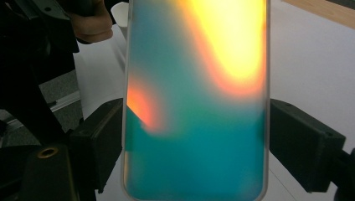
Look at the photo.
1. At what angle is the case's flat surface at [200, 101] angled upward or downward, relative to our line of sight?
3 deg up
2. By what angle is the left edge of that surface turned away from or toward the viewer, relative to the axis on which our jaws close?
0 deg
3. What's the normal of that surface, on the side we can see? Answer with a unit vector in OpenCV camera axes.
(0.01, -0.05, -1.00)
